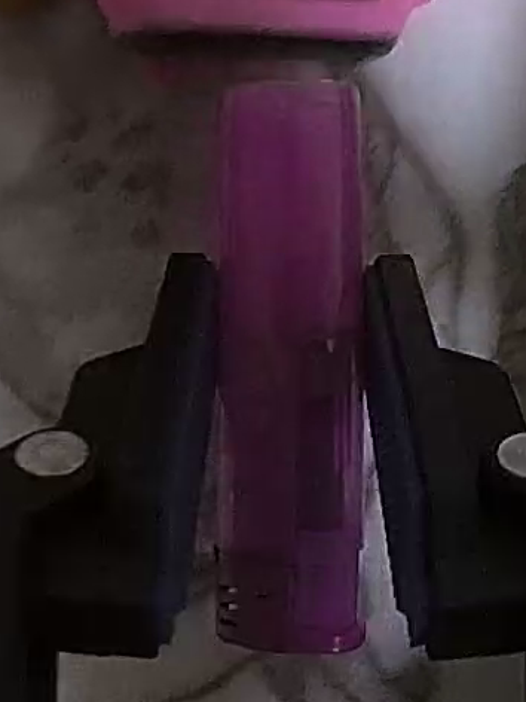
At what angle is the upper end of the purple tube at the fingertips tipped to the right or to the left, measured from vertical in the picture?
1° to the left
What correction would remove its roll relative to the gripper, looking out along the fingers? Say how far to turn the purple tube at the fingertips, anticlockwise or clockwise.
turn it 1° clockwise
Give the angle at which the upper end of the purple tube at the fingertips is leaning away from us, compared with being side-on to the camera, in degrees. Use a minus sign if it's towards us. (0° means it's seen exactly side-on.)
-15
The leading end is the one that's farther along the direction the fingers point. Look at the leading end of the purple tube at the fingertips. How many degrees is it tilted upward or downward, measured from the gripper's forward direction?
68° upward
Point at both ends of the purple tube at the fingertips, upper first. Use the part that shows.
<288, 81> and <296, 652>
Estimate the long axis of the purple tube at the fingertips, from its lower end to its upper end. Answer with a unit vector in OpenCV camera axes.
(-0.02, -0.98, -0.21)
